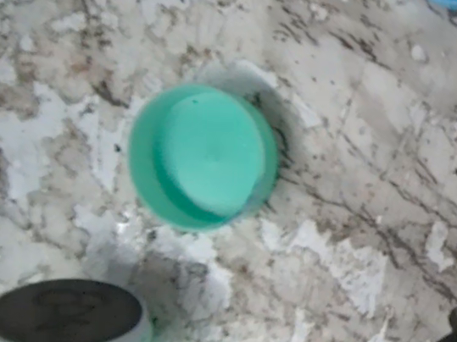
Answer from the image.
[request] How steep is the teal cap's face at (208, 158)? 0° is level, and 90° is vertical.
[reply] 2 degrees
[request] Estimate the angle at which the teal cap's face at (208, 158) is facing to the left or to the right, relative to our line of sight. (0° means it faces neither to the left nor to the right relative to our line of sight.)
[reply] to the left by 30 degrees
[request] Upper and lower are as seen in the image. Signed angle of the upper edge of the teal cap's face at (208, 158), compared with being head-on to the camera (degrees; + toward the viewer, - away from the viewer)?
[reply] 3
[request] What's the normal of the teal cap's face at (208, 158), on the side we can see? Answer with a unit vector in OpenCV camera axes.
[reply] [-0.47, 0.07, -0.88]
